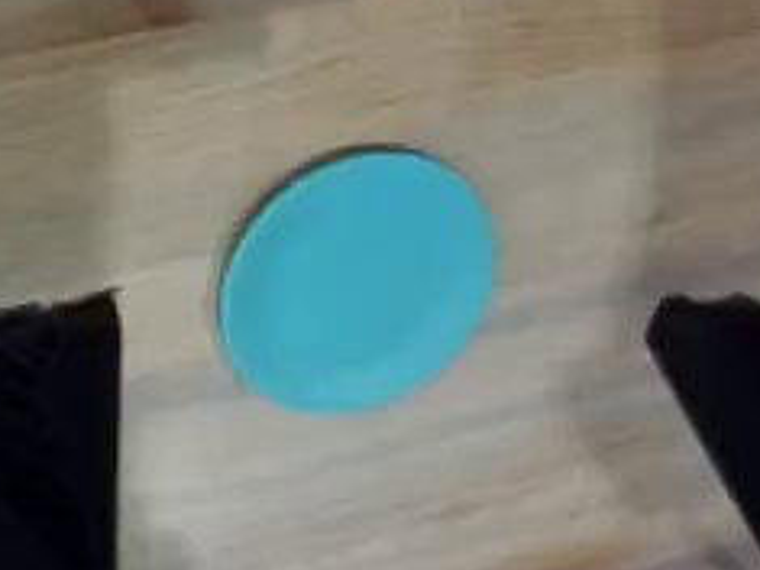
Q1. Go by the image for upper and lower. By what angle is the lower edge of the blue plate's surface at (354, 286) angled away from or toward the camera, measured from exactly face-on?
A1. 30° away

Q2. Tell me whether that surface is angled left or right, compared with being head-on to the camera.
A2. right

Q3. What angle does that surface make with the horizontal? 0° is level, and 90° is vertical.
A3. 1°

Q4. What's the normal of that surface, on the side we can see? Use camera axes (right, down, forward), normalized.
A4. x=0.40, y=0.46, z=-0.79

